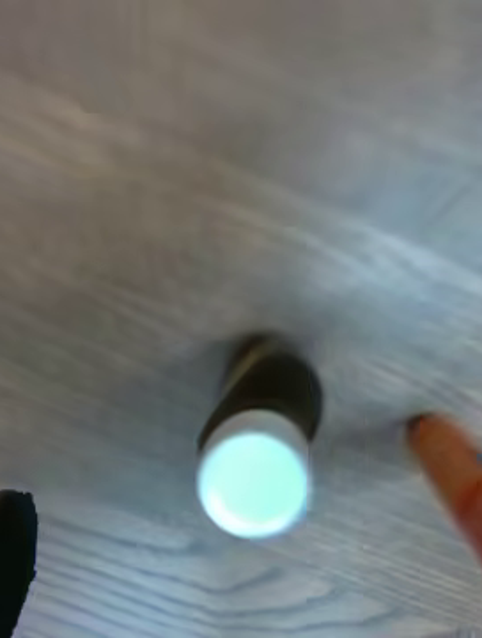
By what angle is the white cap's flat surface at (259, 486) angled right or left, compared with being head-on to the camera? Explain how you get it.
Normal (right, down, forward): x=-0.07, y=0.05, z=-1.00
Result: 2 degrees left
